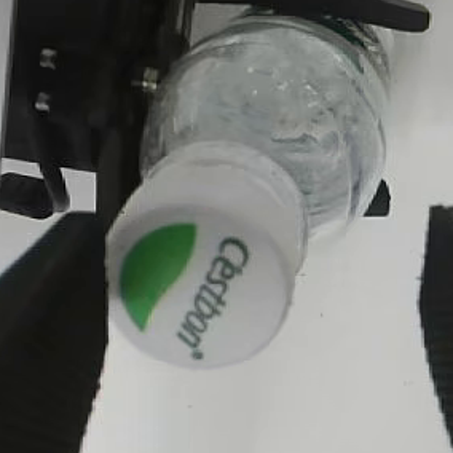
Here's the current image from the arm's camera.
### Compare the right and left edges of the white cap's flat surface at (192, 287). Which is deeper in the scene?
left

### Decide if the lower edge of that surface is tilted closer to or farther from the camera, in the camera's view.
farther

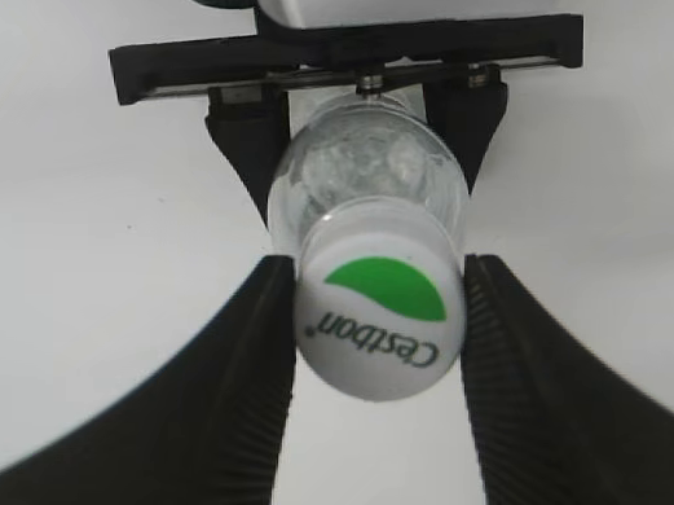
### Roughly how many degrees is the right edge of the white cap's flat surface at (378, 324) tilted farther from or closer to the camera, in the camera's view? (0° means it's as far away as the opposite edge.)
1 degree closer

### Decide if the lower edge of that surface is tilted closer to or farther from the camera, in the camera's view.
farther

